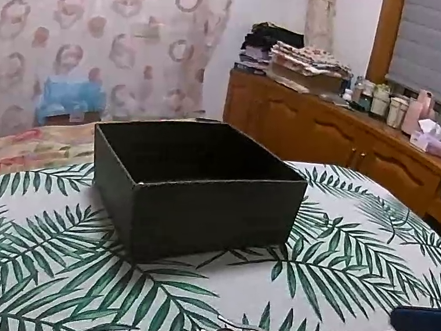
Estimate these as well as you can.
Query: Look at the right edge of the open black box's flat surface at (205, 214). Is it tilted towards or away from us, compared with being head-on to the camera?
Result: away from us
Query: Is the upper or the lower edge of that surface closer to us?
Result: the upper edge
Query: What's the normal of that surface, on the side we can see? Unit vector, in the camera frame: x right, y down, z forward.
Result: x=0.44, y=0.43, z=-0.79
